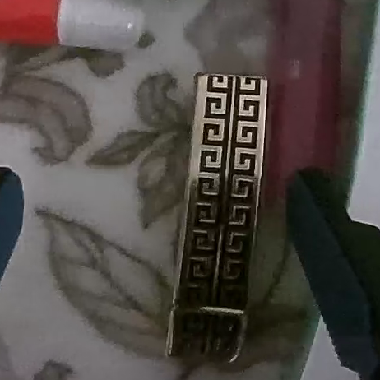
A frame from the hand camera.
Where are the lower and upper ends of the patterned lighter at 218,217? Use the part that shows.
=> 201,359 and 231,74
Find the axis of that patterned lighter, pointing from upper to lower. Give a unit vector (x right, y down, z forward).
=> (-0.10, 0.99, -0.05)
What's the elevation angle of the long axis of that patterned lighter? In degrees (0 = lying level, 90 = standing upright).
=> 1°
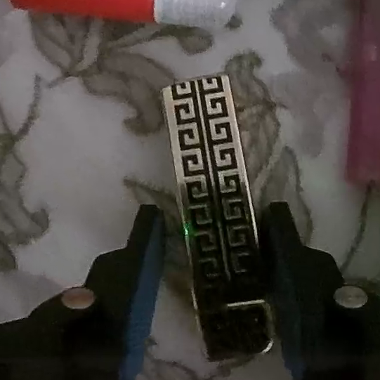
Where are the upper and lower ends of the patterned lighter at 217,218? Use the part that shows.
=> 194,78 and 241,356
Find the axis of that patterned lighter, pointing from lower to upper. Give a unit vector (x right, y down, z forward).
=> (-0.15, -0.98, 0.12)
